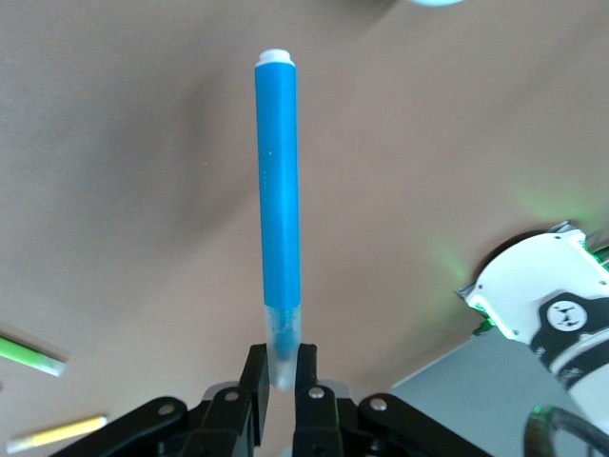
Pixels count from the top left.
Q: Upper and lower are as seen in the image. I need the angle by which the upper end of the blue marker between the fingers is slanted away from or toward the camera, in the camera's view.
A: Toward by 18 degrees
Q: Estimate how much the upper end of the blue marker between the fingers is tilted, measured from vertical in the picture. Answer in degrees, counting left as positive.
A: 1
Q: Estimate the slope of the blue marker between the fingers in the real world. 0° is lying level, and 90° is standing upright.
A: 26 degrees
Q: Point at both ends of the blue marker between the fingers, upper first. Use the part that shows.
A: (x=276, y=49) and (x=283, y=390)
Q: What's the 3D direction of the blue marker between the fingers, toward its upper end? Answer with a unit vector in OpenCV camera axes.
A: [0.00, -0.96, -0.27]
